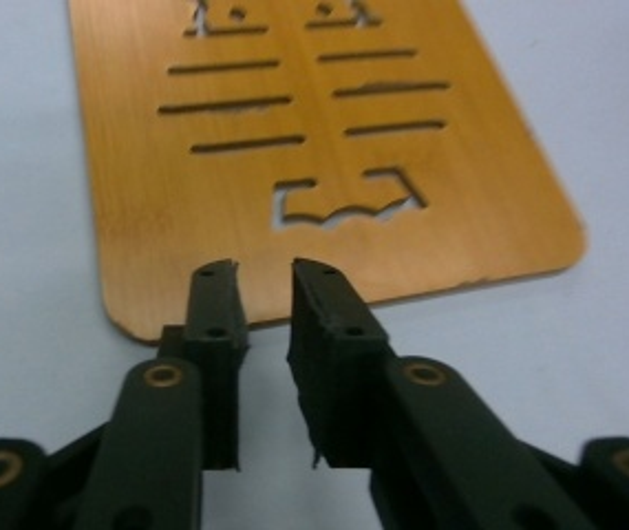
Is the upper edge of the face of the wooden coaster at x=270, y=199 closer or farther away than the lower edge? farther away
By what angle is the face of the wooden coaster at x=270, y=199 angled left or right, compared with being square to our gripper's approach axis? right by 7°
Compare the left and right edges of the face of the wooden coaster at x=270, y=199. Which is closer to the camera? left
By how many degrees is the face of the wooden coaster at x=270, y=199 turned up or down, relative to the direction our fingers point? up by 41°
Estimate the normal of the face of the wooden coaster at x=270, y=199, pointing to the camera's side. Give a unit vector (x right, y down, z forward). (0.26, -0.39, -0.88)
